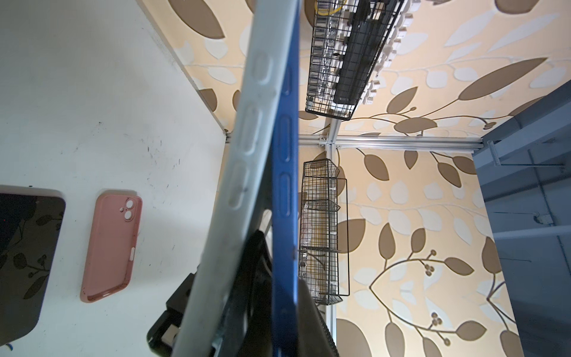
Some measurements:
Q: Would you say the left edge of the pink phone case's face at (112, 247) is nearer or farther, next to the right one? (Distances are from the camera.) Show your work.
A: Normal (right, down, forward): x=0.99, y=0.03, z=-0.11
Result: nearer
